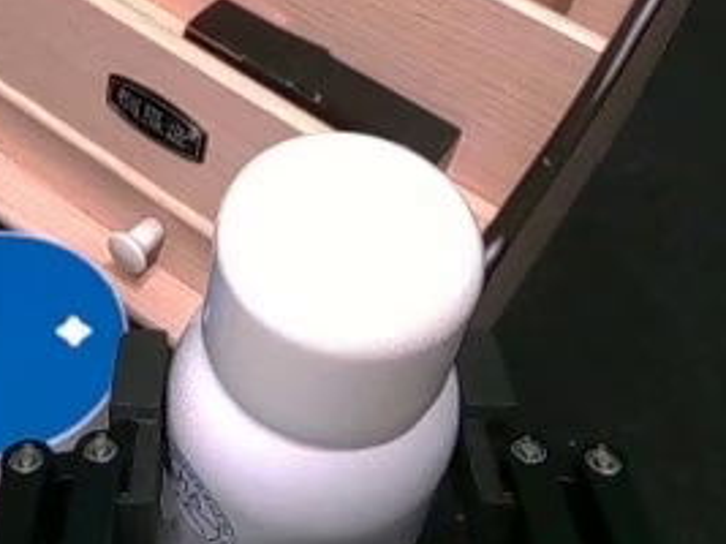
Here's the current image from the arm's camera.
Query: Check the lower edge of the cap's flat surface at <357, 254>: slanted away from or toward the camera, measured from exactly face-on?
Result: toward
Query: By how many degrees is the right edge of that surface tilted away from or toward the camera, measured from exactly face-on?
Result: away by 8°
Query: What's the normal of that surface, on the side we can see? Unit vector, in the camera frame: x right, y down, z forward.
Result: (0.11, -0.57, -0.81)
